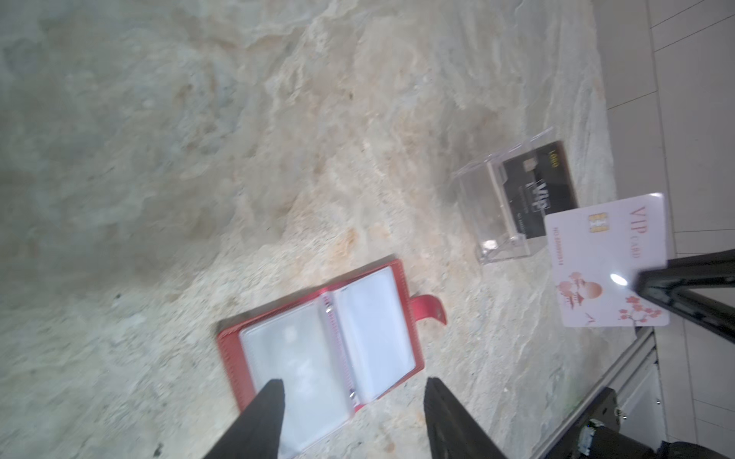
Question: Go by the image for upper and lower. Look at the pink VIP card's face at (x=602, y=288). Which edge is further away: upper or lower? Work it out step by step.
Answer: Normal (right, down, forward): (-0.27, 0.26, -0.93)
Result: the lower edge

